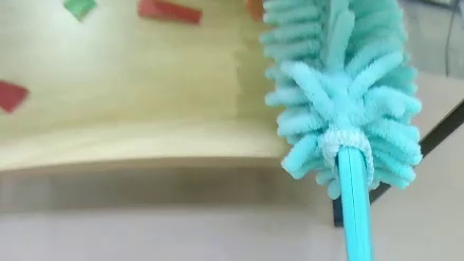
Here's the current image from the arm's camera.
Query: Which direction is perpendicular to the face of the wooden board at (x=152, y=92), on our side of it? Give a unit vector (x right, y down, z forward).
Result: [-0.01, -0.47, -0.89]
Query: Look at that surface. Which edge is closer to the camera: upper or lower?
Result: The lower edge
